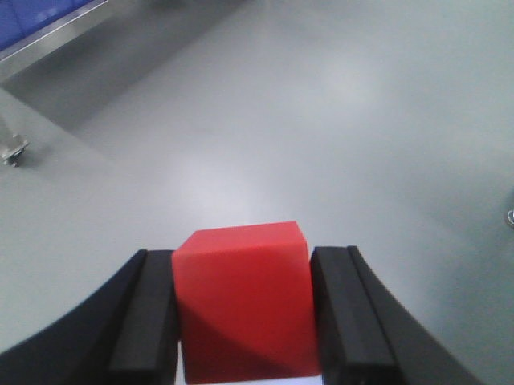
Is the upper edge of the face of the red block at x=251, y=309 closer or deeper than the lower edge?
closer

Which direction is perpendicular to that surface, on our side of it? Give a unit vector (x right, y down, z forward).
x=0.08, y=0.22, z=-0.97

